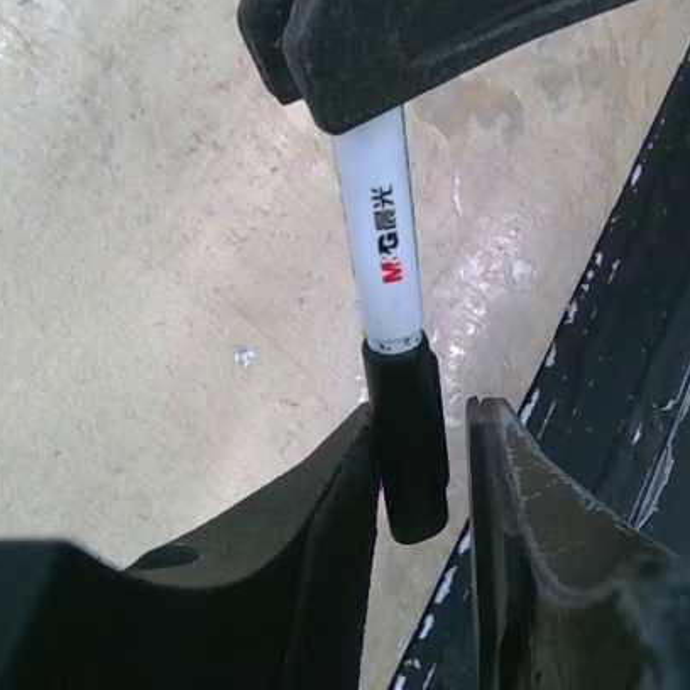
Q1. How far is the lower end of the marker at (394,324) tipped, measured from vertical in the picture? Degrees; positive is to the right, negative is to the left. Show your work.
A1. Ends: lower (427,540); upper (361,112)
Result: 9

